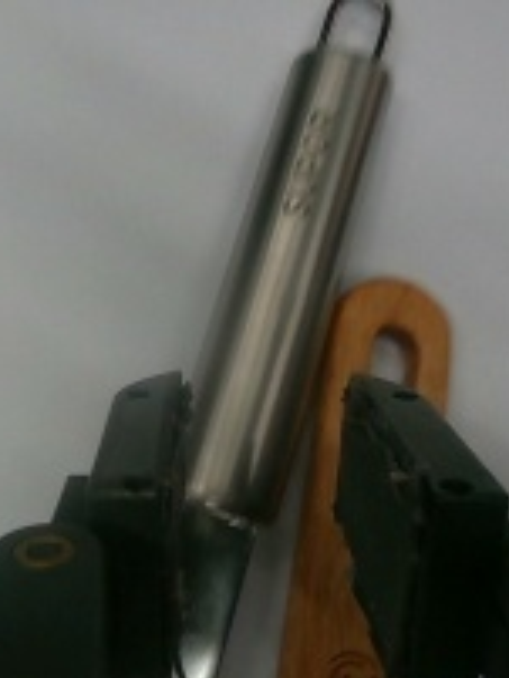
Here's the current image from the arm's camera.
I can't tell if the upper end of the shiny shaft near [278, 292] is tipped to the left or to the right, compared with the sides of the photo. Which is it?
to the right
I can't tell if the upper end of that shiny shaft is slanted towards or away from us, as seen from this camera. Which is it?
away from us
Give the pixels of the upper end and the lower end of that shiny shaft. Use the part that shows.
[345, 50] and [218, 511]
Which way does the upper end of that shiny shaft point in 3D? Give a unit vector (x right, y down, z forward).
(0.25, -0.91, 0.32)
